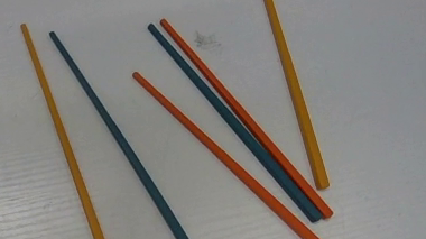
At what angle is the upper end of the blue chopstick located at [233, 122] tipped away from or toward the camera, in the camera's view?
away by 7 deg
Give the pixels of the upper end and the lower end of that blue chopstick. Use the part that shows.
[148, 25] and [318, 220]
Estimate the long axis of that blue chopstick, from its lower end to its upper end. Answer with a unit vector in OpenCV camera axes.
x=-0.65, y=-0.75, z=0.14
